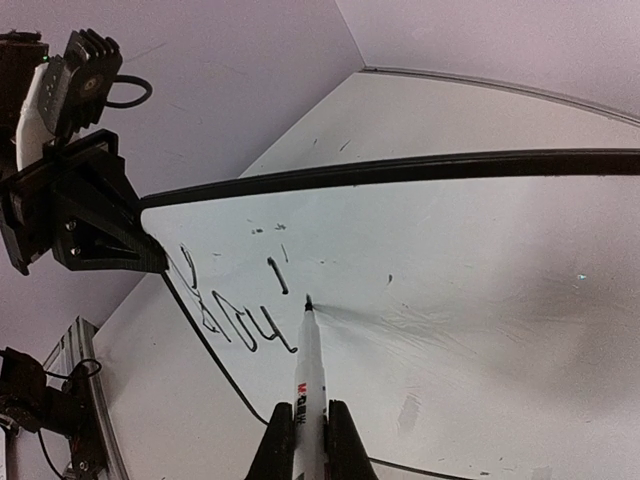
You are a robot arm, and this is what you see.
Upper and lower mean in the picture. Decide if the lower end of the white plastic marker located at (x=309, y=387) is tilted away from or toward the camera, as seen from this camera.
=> toward
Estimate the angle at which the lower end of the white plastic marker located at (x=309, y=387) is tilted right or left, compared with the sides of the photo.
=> right by 1 degree
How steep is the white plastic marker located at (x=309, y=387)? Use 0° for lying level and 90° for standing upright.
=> 24 degrees
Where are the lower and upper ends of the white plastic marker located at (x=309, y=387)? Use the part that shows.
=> (x=311, y=479) and (x=307, y=295)
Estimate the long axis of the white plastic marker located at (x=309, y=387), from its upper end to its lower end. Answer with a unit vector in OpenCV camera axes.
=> x=0.04, y=0.37, z=-0.93
